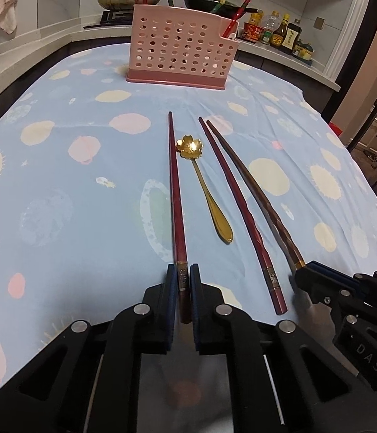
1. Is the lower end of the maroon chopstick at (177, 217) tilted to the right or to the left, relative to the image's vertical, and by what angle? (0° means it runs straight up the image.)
4° right.
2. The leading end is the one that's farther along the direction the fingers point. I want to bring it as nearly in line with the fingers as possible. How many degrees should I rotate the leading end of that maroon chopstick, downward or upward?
Turn it 41° down.
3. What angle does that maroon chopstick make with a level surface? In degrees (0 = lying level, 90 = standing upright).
3°.
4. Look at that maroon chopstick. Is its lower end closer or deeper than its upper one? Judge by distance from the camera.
Closer.
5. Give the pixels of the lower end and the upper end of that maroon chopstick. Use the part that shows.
(185, 323) and (169, 111)
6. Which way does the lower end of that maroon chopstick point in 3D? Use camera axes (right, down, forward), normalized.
(0.09, 0.83, -0.55)
